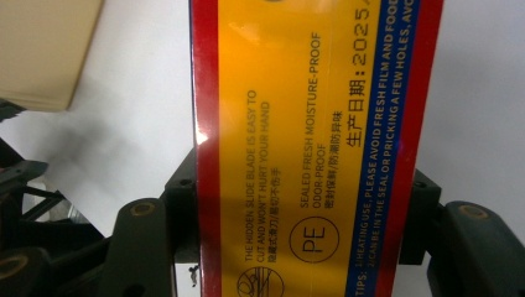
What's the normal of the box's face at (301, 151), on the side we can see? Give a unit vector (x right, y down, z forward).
(-0.05, 0.25, -0.97)

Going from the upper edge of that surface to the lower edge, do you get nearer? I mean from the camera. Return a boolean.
False

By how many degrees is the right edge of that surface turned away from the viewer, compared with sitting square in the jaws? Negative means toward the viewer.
-3

